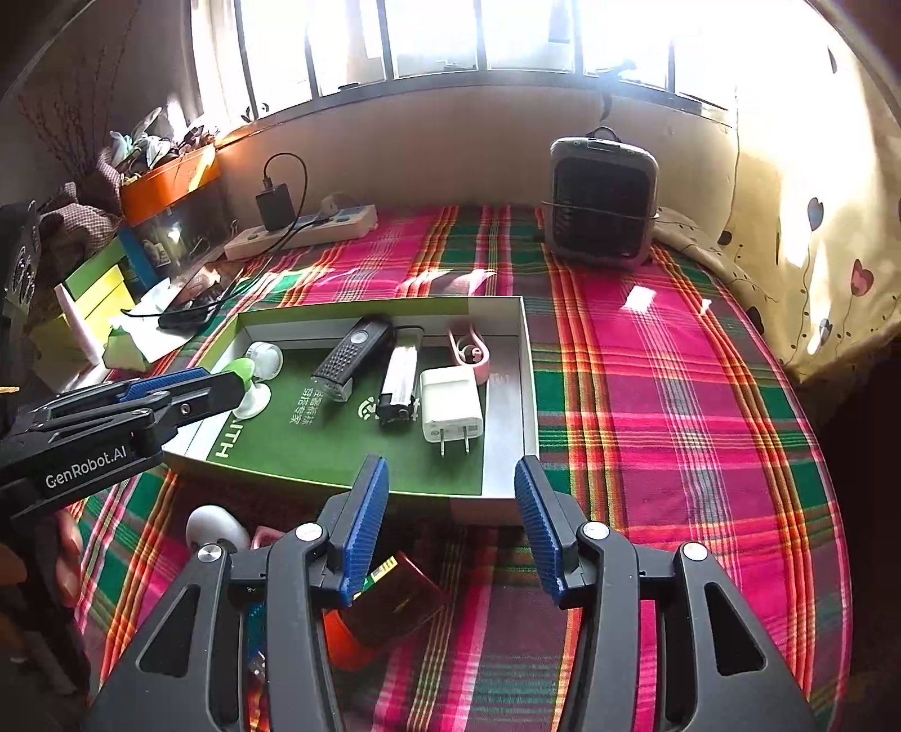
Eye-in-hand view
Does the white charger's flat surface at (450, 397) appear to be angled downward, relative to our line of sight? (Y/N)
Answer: N
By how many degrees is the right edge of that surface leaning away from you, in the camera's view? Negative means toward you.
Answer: -5
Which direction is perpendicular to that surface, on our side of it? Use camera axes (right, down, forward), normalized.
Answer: x=-0.06, y=-0.69, z=-0.72
